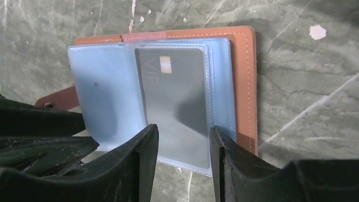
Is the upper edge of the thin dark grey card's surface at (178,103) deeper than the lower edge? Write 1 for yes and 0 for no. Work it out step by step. Normal (right, down, forward): x=-0.54, y=0.34, z=-0.77
Result: 0
